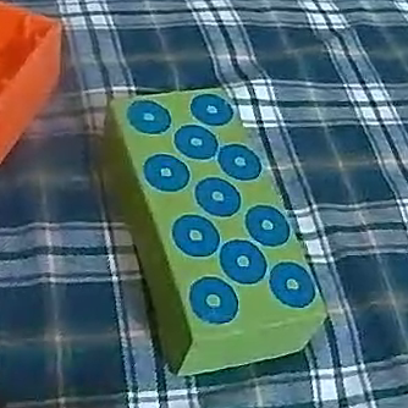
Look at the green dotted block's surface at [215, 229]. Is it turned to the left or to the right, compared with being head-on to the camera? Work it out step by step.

Normal (right, down, forward): (0.23, -0.62, -0.75)
Result: right

